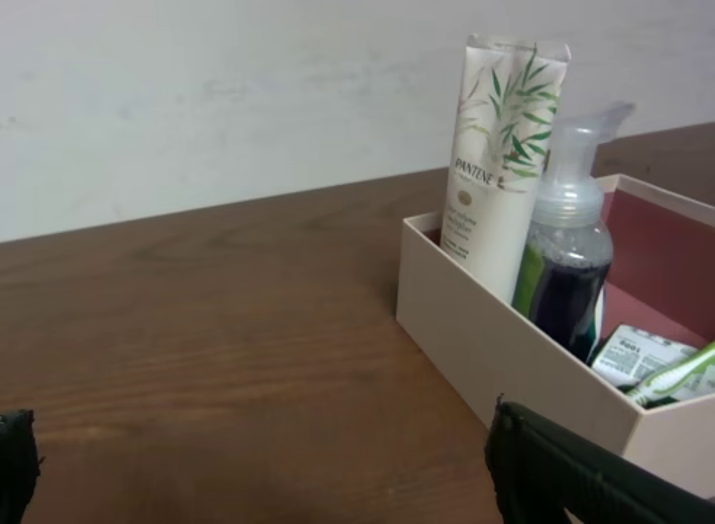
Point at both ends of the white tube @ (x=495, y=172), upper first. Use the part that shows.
(x=518, y=33) and (x=475, y=296)

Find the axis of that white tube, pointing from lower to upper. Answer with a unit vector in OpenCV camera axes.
[0.04, -0.90, -0.42]

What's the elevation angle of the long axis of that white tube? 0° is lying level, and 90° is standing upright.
84 deg.

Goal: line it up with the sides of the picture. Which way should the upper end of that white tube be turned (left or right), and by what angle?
Turn it left by 9 deg.

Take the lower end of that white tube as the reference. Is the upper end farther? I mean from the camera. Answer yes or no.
No.

